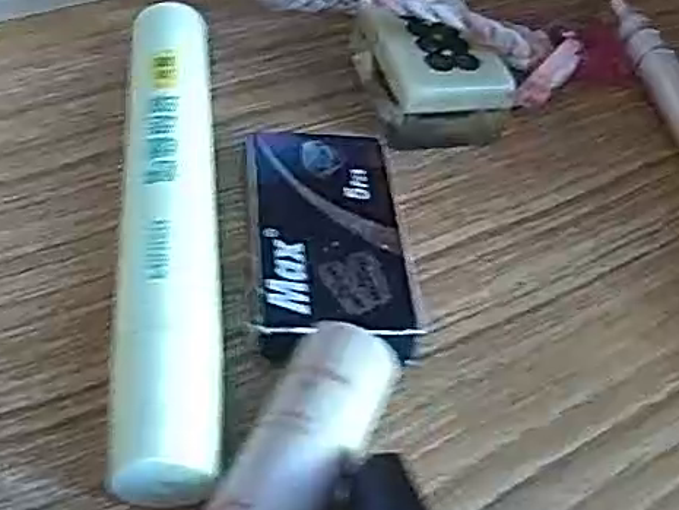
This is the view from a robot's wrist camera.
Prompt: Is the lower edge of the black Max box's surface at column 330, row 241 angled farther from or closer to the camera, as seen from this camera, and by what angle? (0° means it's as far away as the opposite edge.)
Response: 42 deg closer to the camera.

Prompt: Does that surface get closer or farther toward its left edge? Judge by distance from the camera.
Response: Closer.

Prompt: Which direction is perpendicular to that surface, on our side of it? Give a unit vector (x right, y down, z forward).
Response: x=0.19, y=-0.65, z=-0.73

